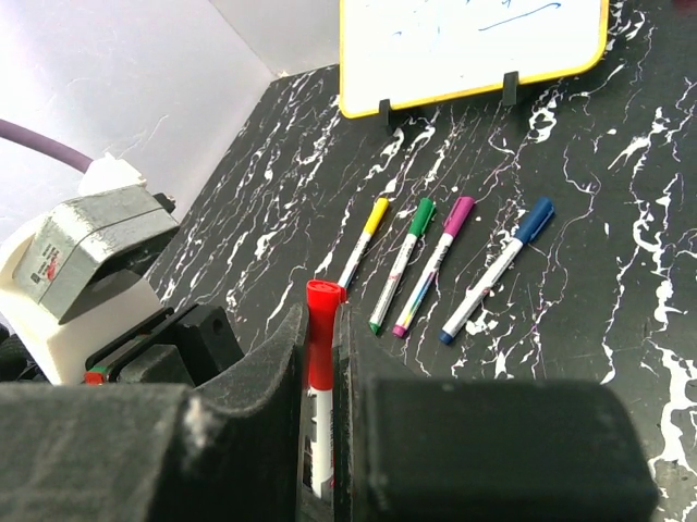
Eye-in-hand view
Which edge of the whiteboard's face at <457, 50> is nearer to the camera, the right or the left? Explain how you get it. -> Normal (right, down, forward): (-0.65, 0.01, -0.76)
Result: The right edge.
